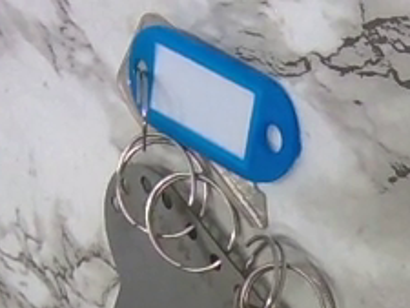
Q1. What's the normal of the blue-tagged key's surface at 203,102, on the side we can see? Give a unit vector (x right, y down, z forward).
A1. x=-0.74, y=0.10, z=-0.66

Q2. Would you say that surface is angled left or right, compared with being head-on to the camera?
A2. left

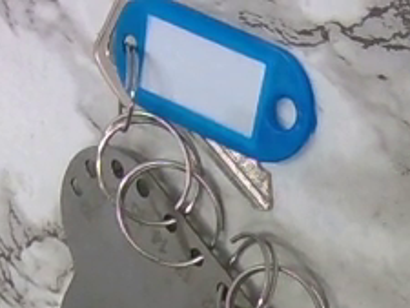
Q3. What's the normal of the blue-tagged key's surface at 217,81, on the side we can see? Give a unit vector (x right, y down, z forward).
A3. x=-0.66, y=0.07, z=-0.75

